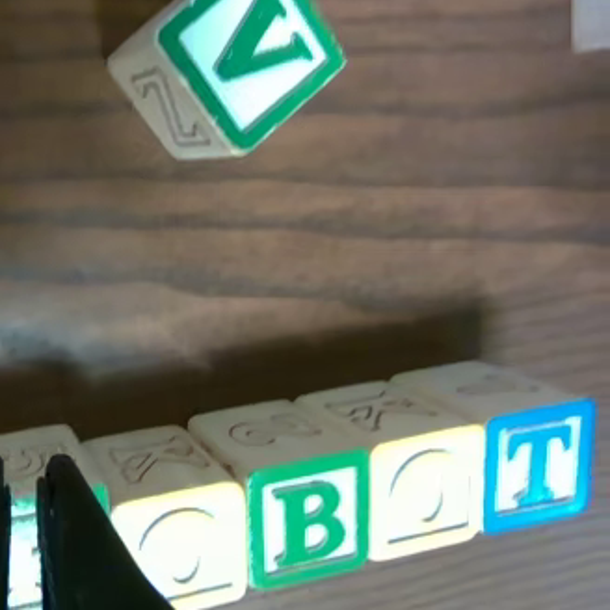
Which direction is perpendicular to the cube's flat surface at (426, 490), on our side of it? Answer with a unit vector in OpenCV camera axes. [0.57, 0.20, -0.80]
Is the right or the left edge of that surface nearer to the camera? the left edge
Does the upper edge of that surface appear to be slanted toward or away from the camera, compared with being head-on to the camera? toward the camera
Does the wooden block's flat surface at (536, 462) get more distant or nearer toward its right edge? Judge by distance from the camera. more distant
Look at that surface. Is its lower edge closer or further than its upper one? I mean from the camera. further
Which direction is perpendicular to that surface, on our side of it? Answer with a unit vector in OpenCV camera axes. [0.56, 0.20, -0.80]
